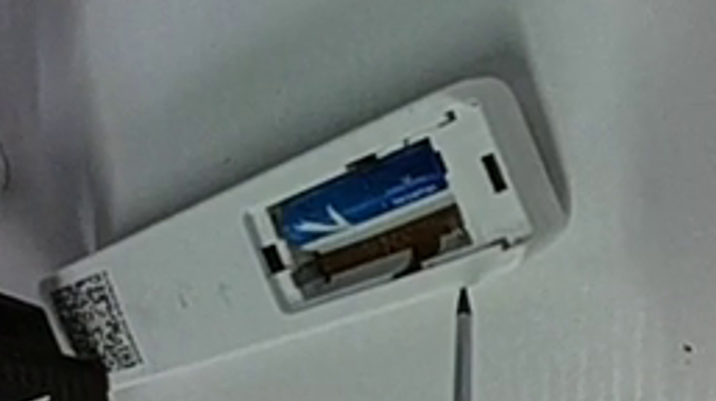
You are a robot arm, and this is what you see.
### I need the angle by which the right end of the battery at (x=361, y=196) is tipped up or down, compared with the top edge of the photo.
22° up.

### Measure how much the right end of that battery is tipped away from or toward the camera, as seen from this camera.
33° toward.

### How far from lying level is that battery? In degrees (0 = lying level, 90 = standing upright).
4°.

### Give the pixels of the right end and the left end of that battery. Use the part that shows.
(x=444, y=162) and (x=277, y=231)

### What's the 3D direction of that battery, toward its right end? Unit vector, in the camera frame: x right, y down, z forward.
x=0.78, y=-0.32, z=-0.54

